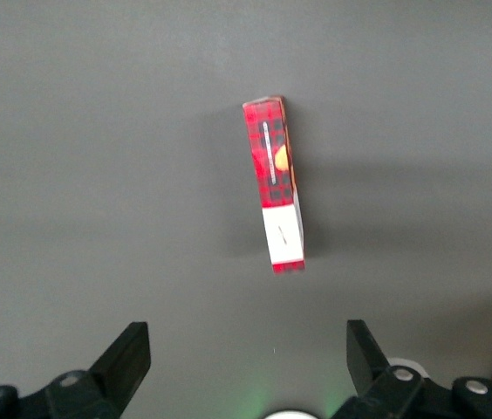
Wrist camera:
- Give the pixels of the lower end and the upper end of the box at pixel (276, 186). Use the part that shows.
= (292, 271) and (260, 98)
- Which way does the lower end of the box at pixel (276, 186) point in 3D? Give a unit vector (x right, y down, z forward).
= (0.20, 0.93, 0.30)
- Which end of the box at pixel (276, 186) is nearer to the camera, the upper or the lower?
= The upper end.
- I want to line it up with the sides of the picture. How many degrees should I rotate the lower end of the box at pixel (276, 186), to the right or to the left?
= Turn it 10° to the left.
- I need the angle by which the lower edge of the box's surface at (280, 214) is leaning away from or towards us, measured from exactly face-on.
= 20° away from us.
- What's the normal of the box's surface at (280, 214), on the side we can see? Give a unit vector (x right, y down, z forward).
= (-0.08, 0.34, -0.94)
